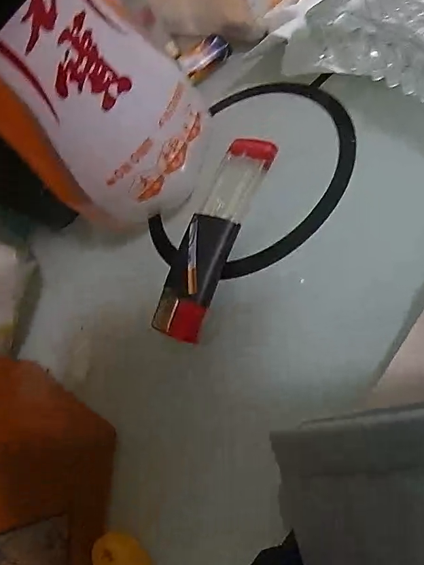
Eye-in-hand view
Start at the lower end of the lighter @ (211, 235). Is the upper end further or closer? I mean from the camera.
further

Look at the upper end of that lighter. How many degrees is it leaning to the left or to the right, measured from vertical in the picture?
right by 24°

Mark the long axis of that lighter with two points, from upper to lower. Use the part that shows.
(261, 137) and (173, 338)

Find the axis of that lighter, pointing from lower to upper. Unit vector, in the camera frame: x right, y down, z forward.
[0.34, -0.91, 0.23]

